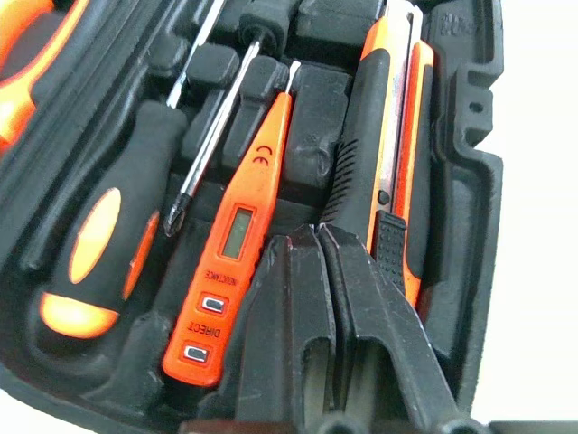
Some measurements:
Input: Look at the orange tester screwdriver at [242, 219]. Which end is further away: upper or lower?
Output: upper
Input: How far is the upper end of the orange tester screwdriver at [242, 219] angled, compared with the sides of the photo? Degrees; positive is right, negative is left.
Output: 19
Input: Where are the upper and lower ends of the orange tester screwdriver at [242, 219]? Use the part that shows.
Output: [298, 62] and [185, 382]
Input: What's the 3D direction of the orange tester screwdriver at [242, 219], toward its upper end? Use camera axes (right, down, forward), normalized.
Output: (0.26, -0.88, 0.38)
